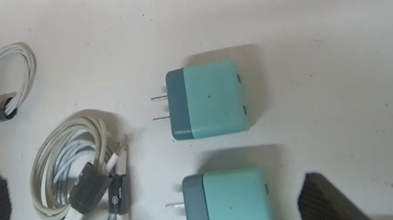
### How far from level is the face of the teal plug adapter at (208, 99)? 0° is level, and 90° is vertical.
7 deg

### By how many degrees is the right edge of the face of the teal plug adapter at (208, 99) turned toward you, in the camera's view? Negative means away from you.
9

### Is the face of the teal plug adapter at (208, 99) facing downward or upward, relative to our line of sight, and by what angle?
4 deg up

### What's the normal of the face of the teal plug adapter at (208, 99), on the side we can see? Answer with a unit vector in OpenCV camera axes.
x=-0.19, y=-0.04, z=-0.98

